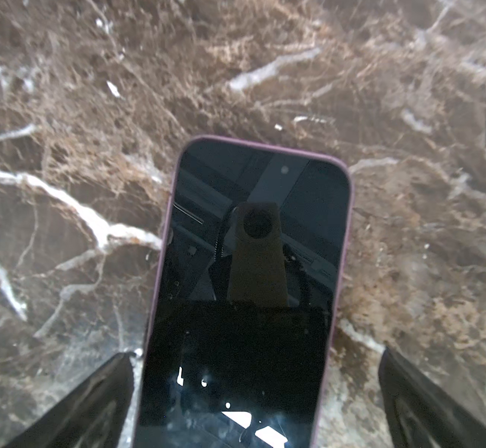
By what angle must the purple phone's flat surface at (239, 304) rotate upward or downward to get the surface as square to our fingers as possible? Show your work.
Normal (right, down, forward): [-0.05, -0.01, -1.00]
Fingers: [0.04, -0.46, 0.89]
Result: Turn it downward by 28 degrees.
